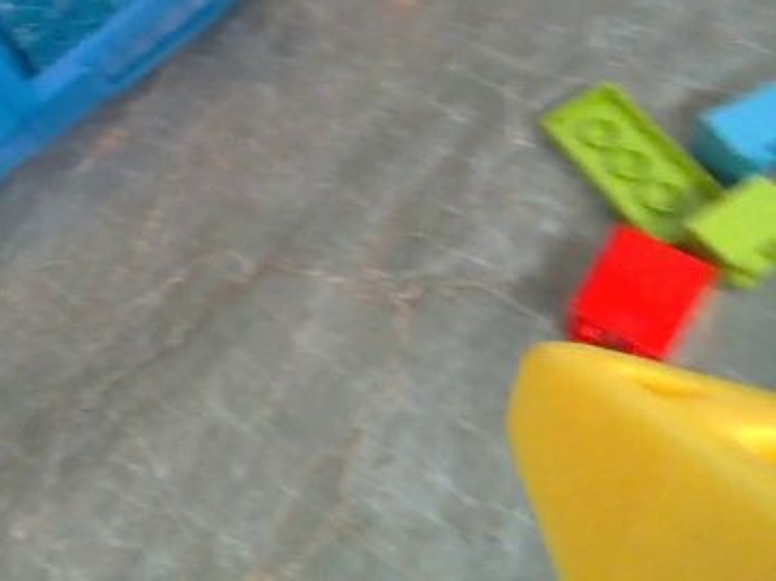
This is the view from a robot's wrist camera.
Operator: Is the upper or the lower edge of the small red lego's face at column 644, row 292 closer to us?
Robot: Lower
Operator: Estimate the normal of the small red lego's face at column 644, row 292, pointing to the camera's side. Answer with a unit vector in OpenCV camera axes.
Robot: [-0.08, -0.24, -0.97]
